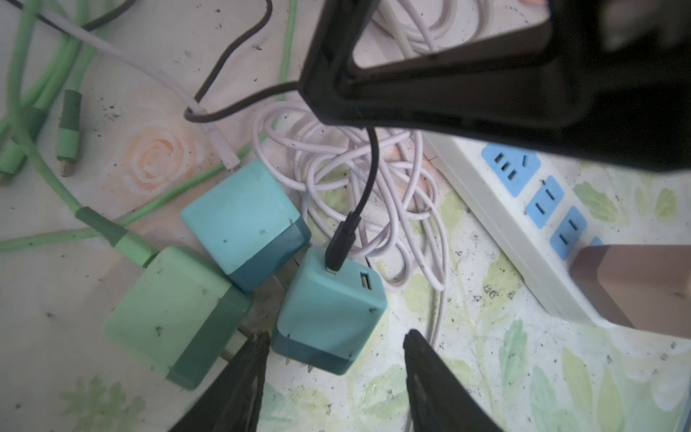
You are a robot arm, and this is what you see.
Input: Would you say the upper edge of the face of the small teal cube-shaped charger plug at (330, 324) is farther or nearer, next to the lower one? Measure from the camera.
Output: nearer
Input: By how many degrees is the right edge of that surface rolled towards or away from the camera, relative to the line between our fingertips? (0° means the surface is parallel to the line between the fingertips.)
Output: 0°
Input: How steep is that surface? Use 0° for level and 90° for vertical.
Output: 27°
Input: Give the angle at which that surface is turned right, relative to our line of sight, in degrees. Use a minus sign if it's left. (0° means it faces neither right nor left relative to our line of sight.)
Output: 0
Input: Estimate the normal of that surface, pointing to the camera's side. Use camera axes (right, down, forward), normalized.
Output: (0.05, 0.30, -0.95)
